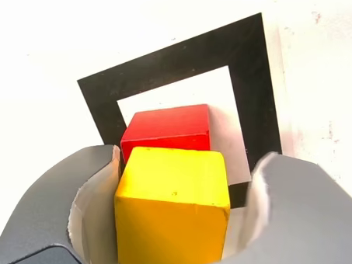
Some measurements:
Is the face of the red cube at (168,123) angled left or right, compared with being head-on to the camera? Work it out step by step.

Normal (right, down, forward): [-0.11, -0.91, -0.39]
Result: left

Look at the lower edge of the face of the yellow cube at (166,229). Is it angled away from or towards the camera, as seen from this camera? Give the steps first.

Normal (right, down, forward): [-0.05, 0.32, -0.95]
Result: away from the camera

